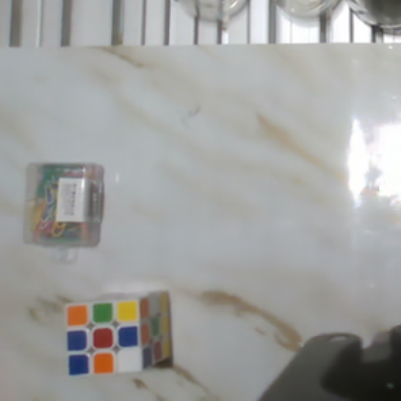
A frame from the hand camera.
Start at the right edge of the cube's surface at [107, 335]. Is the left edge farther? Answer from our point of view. yes
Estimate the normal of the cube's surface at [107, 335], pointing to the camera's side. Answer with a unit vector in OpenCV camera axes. [-0.31, -0.04, -0.95]
